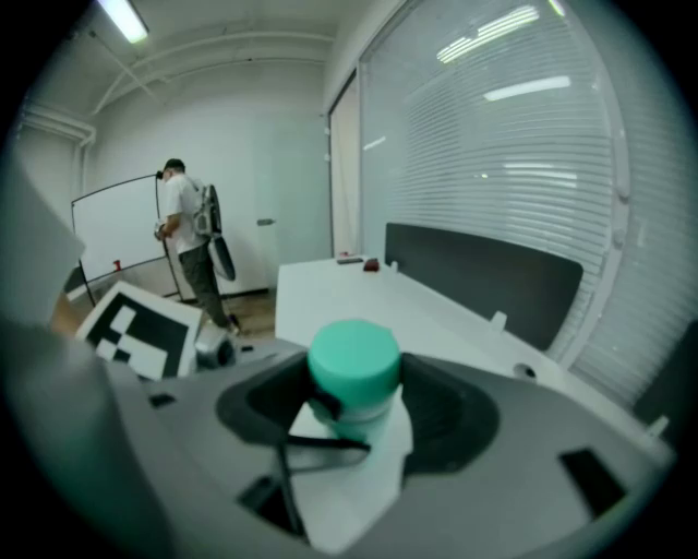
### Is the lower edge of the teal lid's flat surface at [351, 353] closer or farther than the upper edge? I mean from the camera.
Closer.

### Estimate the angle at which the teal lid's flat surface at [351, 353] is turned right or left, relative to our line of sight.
1 degree right.

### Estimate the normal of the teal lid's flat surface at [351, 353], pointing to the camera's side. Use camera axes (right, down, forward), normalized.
[0.00, -0.90, -0.44]

